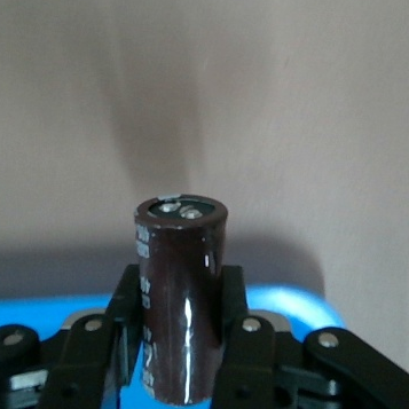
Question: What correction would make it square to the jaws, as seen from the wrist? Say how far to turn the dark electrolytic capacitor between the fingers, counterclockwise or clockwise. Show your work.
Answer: Ends: lower (179, 404); upper (179, 194)
Axis, upper to lower (right, down, forward): [-0.01, 0.96, 0.28]
Fingers: [0.02, -0.23, 0.97]
Result: Turn it 2 degrees counterclockwise.

